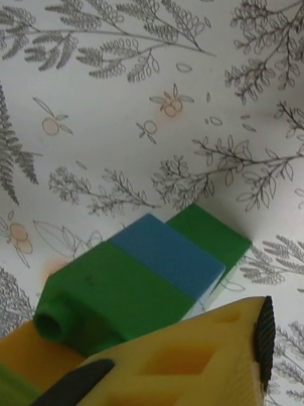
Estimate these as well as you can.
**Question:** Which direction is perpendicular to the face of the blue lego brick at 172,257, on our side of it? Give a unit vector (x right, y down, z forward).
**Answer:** [0.14, -0.68, -0.72]

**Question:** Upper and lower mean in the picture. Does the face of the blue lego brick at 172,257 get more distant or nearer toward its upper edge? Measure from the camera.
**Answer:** More distant

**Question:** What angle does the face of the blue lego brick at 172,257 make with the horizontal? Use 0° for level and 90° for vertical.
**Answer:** 79 degrees

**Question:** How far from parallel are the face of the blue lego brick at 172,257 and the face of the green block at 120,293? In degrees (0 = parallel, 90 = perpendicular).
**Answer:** 3 degrees

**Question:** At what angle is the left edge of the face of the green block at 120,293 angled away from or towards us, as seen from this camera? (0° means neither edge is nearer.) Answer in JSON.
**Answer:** {"direction": "towards", "degrees": 1}

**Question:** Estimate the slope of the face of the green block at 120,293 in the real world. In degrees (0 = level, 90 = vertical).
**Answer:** 77 degrees

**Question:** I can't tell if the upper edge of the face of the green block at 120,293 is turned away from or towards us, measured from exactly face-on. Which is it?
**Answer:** Away

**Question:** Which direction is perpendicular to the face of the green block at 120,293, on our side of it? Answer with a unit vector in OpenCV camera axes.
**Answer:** [0.08, -0.68, -0.73]

